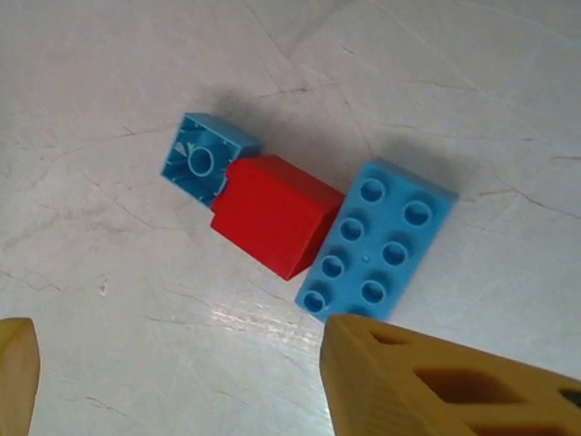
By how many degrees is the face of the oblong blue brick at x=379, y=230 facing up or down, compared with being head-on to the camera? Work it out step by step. Normal (right, down, forward): (-0.38, 0.17, -0.91)
Result: 11° down
